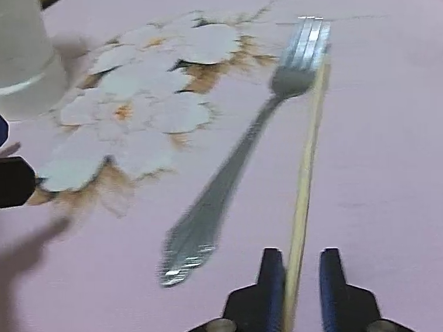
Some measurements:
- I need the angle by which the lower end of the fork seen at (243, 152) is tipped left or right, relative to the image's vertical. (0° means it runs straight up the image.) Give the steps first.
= Ends: lower (165, 286); upper (327, 21)
Result: left by 31°
